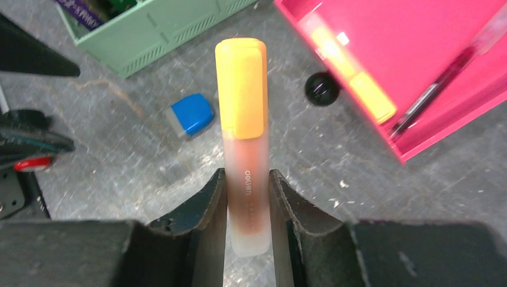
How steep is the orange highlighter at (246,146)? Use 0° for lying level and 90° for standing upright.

29 degrees

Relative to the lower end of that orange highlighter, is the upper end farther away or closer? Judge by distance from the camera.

Closer

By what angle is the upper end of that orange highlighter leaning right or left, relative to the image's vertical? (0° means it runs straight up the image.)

Left by 2 degrees

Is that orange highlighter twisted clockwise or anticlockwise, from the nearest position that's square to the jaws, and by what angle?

Anticlockwise by 2 degrees

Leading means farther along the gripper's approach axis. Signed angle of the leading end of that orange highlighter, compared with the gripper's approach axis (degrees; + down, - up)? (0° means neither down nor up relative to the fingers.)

-59

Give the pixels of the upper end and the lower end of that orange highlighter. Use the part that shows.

(241,38) and (250,256)

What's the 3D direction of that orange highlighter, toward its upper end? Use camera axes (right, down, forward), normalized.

(-0.03, -0.94, -0.33)

